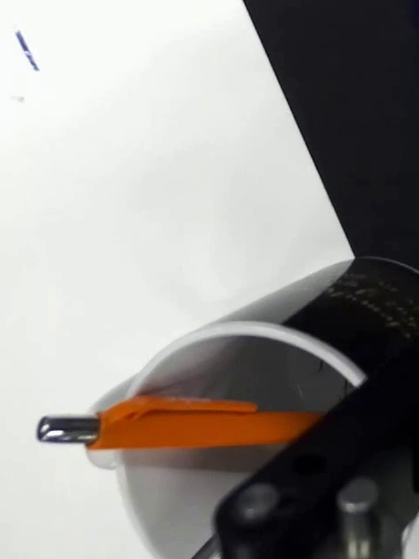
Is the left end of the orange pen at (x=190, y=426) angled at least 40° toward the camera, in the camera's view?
No.
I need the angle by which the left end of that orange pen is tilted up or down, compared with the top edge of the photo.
0°.
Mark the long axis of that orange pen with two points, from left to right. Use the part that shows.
(x=37, y=424) and (x=321, y=427)
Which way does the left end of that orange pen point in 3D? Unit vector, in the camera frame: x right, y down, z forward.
(-0.88, -0.19, -0.44)
